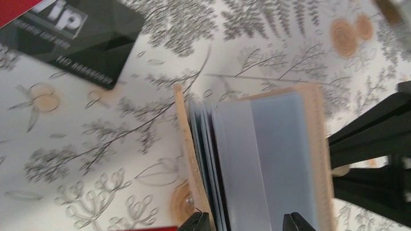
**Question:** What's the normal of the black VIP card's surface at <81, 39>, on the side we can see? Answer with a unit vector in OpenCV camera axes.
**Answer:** x=0.37, y=-0.13, z=-0.92

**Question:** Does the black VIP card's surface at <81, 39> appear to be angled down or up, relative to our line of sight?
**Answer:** Up.

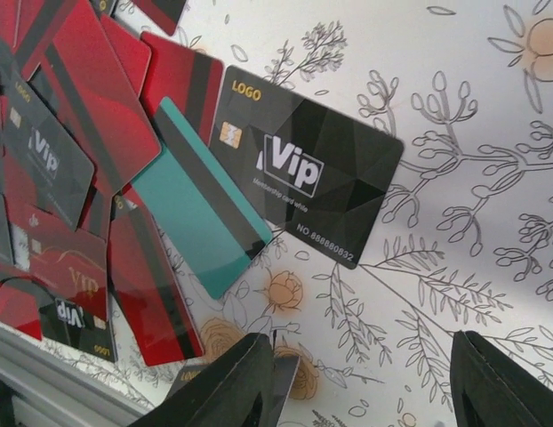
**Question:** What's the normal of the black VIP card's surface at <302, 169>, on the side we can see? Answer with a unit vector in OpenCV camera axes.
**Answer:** x=-0.61, y=0.17, z=-0.77

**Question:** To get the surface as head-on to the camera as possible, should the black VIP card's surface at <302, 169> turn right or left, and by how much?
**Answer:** Turn it right by 34 degrees.

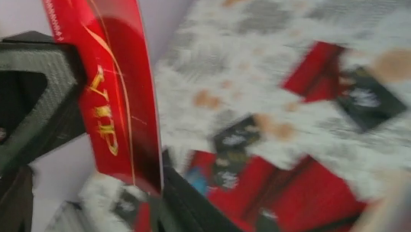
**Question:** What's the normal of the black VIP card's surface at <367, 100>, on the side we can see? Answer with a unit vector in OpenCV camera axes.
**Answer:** x=-0.63, y=-0.43, z=-0.64

